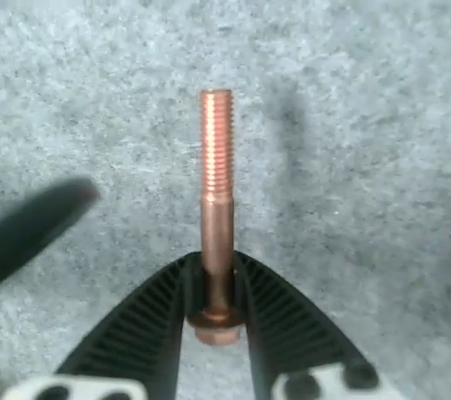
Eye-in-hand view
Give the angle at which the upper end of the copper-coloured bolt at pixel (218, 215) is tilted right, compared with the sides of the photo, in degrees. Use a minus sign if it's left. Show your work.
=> Ends: upper (217, 89); lower (219, 344)
Result: 0
